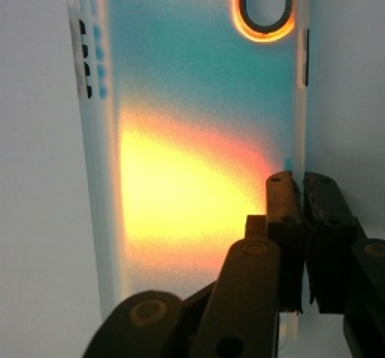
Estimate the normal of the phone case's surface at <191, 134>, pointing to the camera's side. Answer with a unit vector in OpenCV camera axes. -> x=-0.39, y=0.24, z=-0.89
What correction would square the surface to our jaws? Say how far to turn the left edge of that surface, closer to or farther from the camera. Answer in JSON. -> {"turn": "closer", "degrees": 10}
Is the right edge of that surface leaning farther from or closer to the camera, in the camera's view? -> closer
